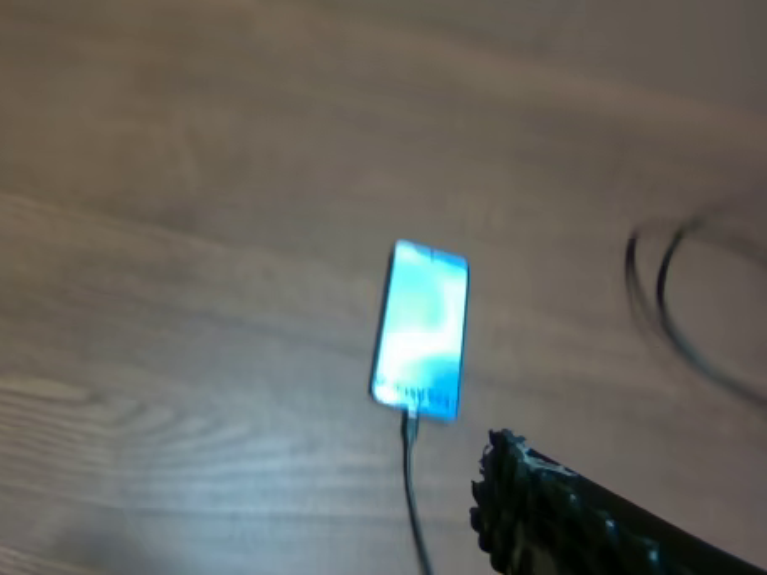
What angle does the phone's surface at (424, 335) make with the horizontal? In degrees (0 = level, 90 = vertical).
2°
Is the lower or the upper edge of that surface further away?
Upper
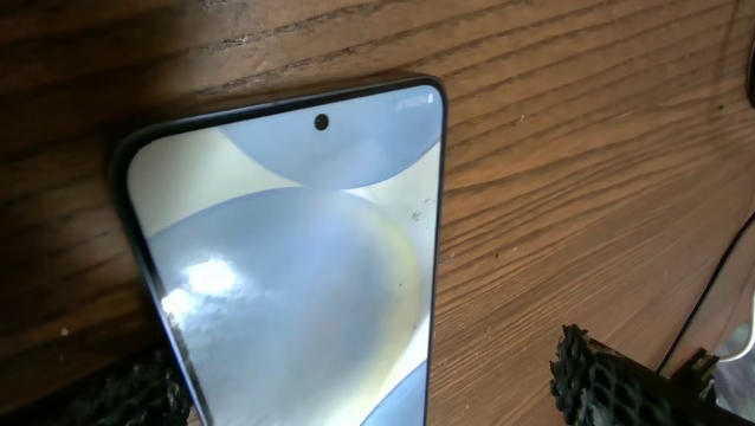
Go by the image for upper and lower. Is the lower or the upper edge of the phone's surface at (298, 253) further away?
Lower
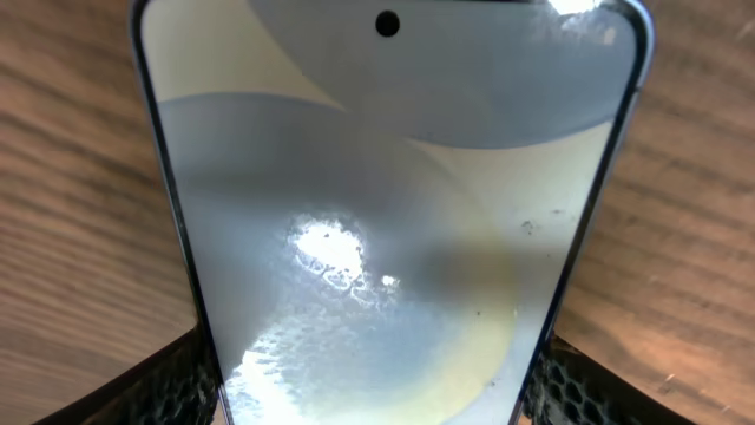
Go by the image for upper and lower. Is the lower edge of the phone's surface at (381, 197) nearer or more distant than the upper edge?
More distant
